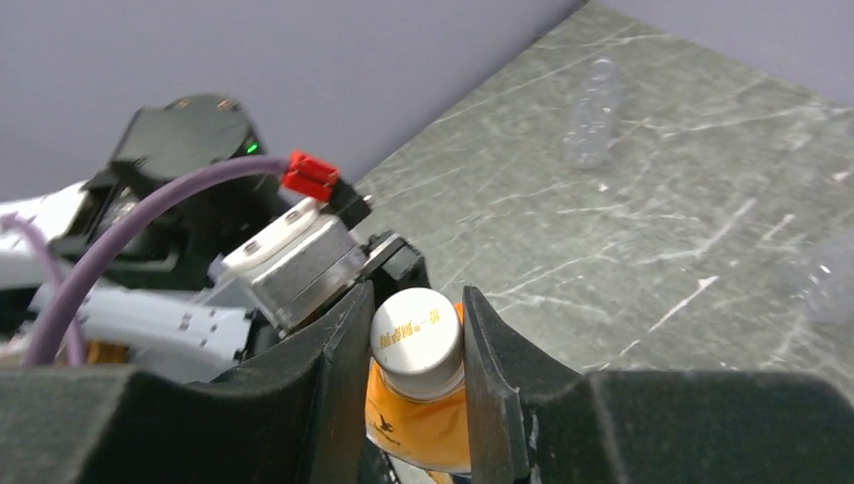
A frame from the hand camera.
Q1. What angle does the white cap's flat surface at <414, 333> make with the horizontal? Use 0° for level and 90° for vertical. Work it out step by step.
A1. Normal (right, down, forward): x=-0.12, y=-0.51, z=-0.85
Up: x=-0.39, y=-0.48, z=-0.79
Result: 16°

